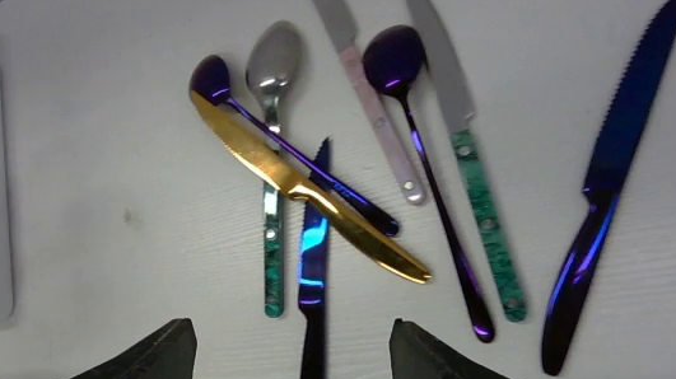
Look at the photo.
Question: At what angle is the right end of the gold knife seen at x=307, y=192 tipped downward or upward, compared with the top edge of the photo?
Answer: Down by 37°.

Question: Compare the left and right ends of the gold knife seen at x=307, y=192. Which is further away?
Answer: Left.

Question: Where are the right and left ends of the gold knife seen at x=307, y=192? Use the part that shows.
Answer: x=426, y=283 and x=184, y=99

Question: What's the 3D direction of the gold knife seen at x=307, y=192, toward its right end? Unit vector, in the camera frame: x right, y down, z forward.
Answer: (0.76, 0.57, -0.31)

